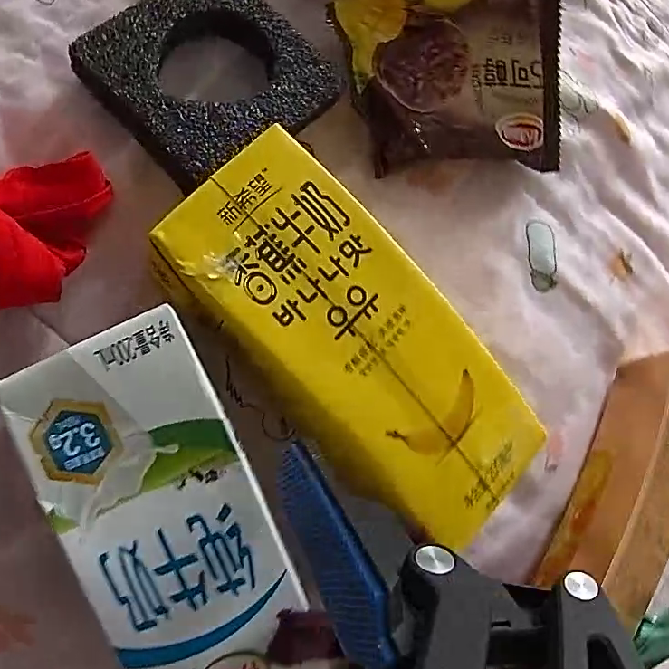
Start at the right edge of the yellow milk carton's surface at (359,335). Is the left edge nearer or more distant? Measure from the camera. nearer
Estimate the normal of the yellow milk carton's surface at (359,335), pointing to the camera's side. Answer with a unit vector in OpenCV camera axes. x=0.28, y=-0.12, z=-0.95
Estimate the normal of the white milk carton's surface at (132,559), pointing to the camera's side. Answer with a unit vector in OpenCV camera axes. x=0.22, y=-0.07, z=-0.97
